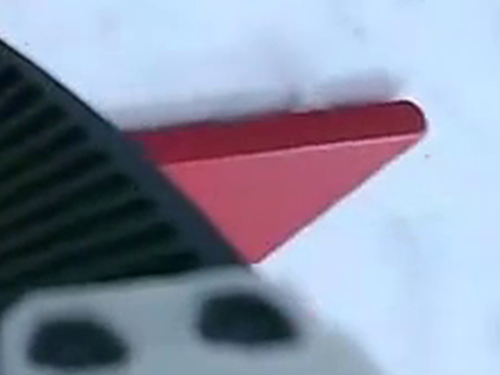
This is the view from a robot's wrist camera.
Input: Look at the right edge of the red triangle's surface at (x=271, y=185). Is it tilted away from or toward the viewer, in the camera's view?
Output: away from the viewer
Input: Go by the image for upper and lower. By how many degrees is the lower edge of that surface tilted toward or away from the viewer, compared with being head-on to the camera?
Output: 52 deg away from the viewer
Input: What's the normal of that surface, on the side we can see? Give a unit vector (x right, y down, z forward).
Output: (0.22, 0.77, -0.60)
